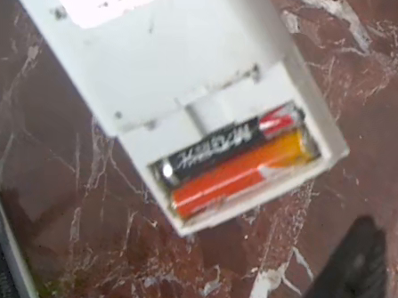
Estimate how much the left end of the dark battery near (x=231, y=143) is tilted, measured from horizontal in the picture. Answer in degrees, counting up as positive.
-26

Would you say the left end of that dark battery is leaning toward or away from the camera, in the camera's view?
Away.

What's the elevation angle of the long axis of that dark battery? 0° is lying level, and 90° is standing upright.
23 degrees.

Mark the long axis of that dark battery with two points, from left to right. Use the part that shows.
(x=154, y=179) and (x=299, y=110)

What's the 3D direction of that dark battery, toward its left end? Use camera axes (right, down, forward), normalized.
[-0.81, 0.32, 0.49]

